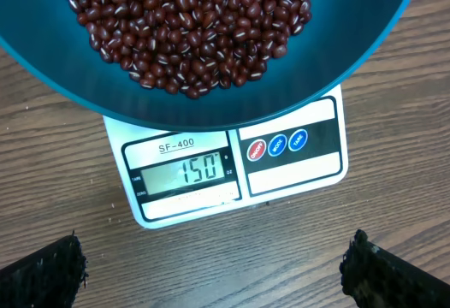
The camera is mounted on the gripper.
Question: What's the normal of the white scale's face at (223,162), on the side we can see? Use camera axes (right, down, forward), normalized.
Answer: [0.12, 0.22, -0.97]

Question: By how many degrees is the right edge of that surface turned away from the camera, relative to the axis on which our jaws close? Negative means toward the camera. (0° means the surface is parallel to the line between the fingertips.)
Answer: 6

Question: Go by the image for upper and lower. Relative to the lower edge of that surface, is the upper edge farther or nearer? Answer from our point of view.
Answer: nearer

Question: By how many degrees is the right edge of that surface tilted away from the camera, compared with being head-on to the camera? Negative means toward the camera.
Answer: 7

